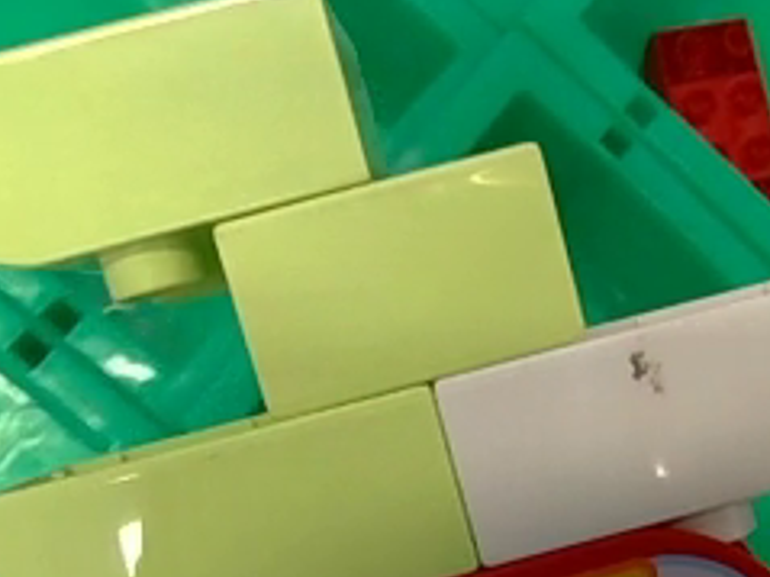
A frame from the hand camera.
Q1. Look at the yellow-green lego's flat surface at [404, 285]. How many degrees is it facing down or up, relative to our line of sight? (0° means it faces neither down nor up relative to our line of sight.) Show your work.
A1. Normal (right, down, forward): (-0.06, 0.01, -1.00)
Result: 0 degrees

